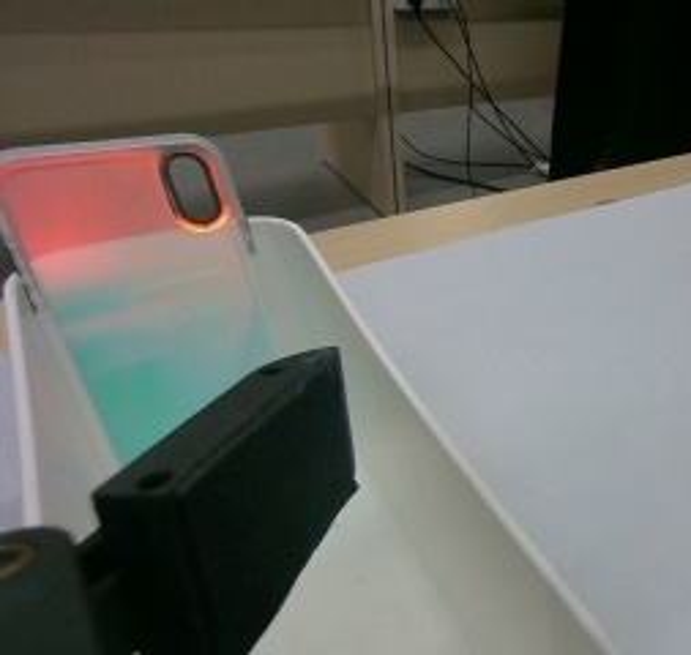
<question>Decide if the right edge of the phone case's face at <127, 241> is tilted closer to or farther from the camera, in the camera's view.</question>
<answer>Farther.</answer>
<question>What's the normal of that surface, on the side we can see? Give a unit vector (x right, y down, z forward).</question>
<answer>x=0.43, y=0.19, z=-0.88</answer>
